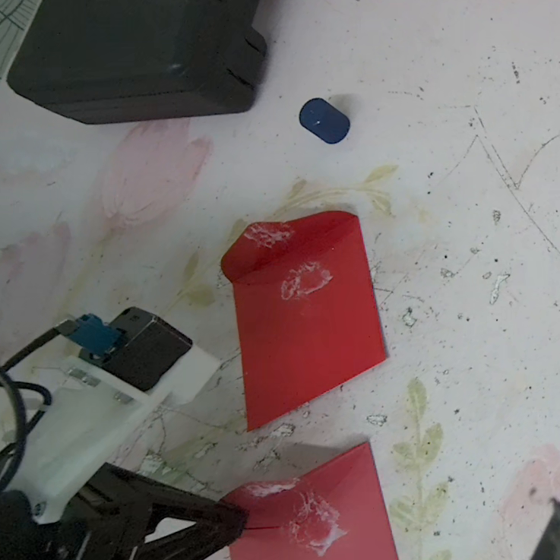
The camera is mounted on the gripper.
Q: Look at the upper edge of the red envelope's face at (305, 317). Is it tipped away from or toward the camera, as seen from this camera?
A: away
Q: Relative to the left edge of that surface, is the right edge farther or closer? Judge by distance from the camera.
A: closer
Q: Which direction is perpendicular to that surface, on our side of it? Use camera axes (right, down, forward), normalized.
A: [-0.70, -0.25, -0.67]
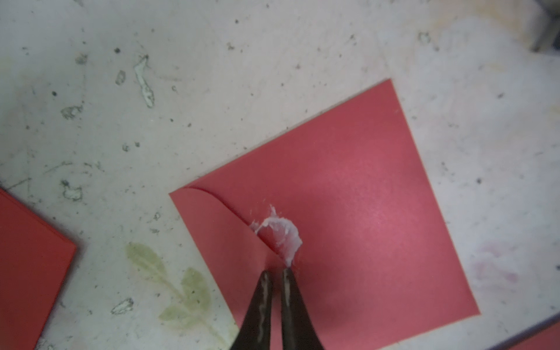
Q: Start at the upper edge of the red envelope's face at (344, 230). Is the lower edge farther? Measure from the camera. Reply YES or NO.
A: YES
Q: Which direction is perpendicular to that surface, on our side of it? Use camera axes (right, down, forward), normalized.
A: [-0.05, 0.14, -0.99]
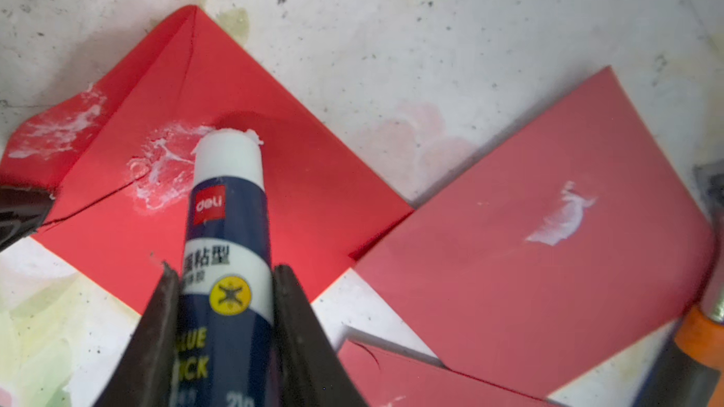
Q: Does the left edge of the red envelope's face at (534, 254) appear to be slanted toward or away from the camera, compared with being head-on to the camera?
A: toward
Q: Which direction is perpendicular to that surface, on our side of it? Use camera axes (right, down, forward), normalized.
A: [0.31, 0.50, -0.81]
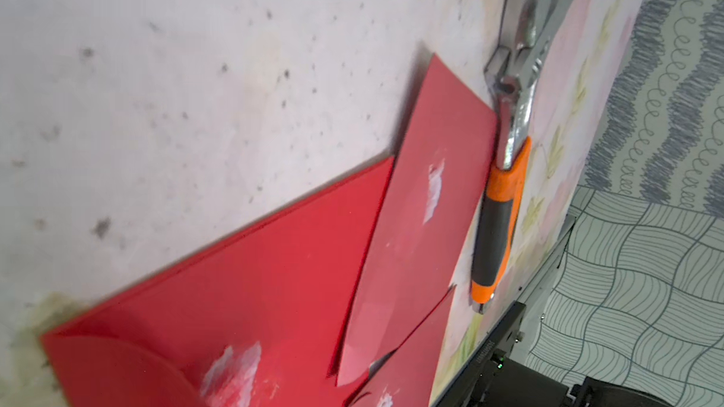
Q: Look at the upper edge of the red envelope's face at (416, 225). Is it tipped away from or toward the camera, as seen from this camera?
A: toward
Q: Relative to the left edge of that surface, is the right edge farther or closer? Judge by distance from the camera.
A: farther
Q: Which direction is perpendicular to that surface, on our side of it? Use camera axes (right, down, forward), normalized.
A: [0.83, 0.27, -0.49]
